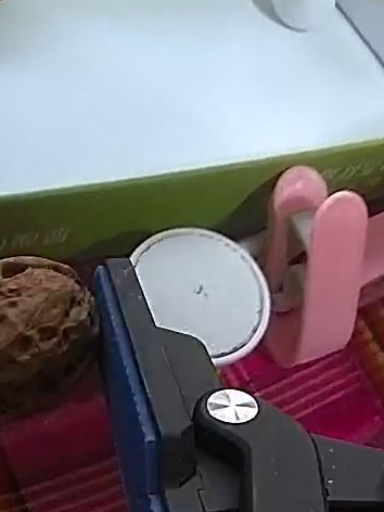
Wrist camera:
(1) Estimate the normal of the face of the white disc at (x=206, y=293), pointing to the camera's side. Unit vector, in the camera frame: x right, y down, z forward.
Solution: [0.32, -0.51, -0.80]
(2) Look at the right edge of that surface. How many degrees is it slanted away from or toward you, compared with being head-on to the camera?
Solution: 23° away
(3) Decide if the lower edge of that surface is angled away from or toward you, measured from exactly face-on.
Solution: Toward
